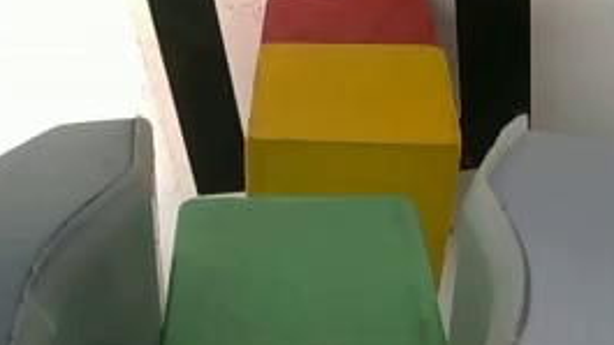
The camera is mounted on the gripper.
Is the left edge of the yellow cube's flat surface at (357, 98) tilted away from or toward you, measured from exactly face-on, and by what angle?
0°
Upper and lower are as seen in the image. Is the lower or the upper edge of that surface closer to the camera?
lower
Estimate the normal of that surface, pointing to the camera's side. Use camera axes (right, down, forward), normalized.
[-0.03, -0.80, -0.60]
